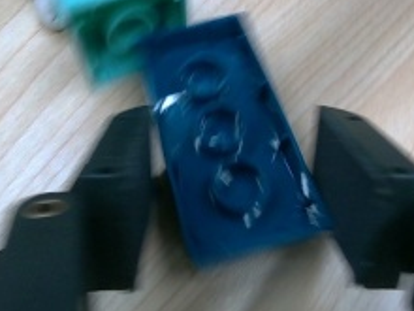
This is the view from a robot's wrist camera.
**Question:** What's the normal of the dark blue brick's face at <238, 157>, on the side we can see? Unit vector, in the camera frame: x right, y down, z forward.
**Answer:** [-0.01, -0.33, -0.94]

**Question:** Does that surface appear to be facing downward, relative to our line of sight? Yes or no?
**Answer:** No.

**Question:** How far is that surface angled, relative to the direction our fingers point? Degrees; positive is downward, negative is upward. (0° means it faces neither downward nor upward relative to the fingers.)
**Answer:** -37

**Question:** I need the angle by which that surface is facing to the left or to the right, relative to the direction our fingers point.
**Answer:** 0 degrees.

